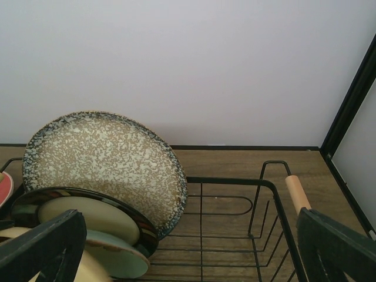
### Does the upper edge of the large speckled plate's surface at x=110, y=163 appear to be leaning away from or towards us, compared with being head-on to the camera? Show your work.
Normal (right, down, forward): (-0.04, 0.41, -0.91)
Result: towards us

